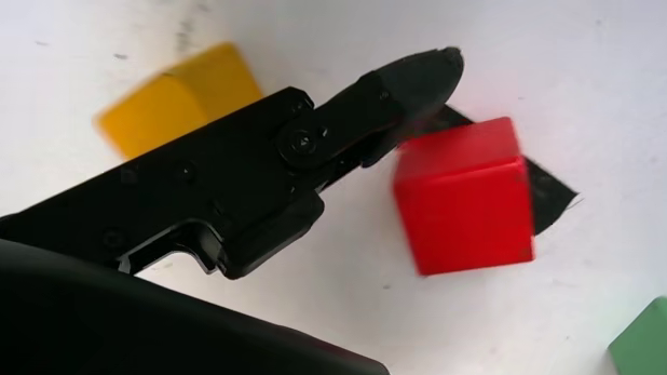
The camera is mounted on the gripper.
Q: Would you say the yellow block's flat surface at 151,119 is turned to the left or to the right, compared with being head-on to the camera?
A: Left.
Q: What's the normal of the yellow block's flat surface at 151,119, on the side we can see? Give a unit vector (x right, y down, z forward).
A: (-0.24, 0.46, -0.85)
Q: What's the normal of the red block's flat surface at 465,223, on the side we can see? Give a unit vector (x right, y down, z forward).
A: (-0.26, 0.52, -0.82)
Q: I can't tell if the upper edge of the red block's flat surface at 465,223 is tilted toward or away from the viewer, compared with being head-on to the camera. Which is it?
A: Toward.
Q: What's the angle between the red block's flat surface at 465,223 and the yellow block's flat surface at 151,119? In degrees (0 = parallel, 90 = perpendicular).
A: 4 degrees.
